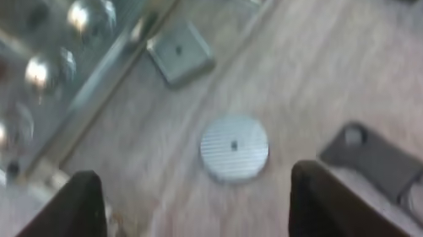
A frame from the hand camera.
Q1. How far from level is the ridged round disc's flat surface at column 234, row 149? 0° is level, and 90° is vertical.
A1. 1 degree

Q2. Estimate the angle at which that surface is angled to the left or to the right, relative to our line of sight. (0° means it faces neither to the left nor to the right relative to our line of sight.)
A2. To the left by 6 degrees

